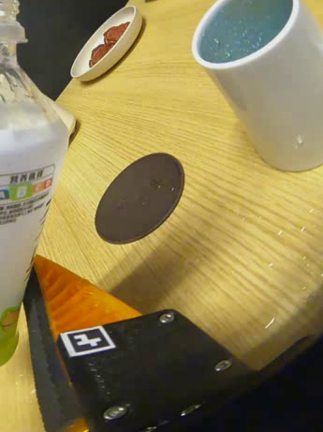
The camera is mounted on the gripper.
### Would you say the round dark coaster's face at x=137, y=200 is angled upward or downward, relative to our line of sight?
up

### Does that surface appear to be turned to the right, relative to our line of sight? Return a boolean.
false

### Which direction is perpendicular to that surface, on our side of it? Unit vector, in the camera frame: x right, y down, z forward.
x=-0.57, y=-0.44, z=-0.69

